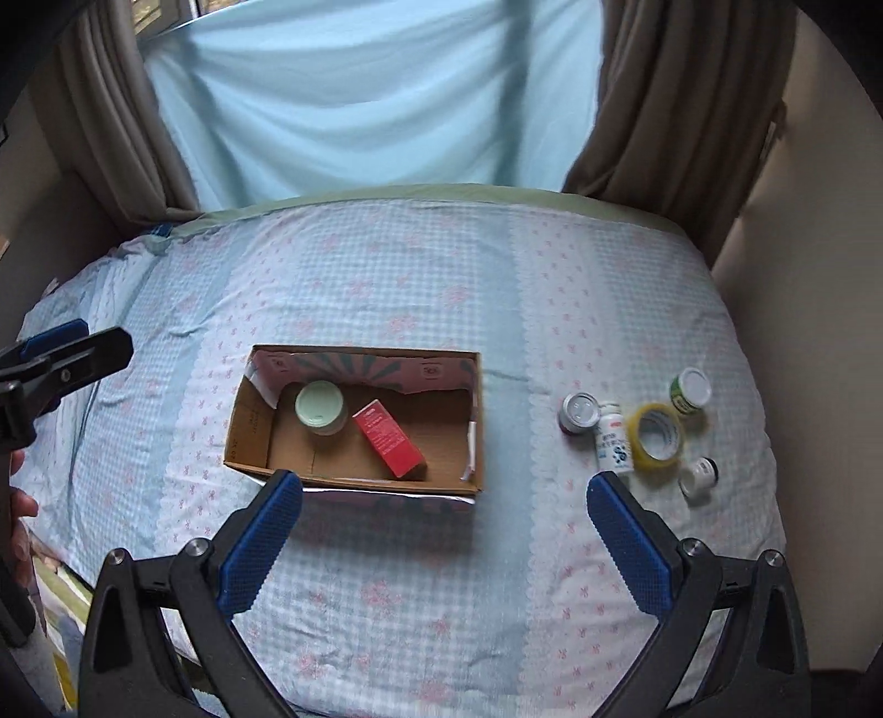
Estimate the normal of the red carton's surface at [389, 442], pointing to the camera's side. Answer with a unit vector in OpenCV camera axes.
[-0.07, -0.50, -0.87]
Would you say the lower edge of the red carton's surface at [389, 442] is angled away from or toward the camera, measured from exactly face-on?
toward the camera
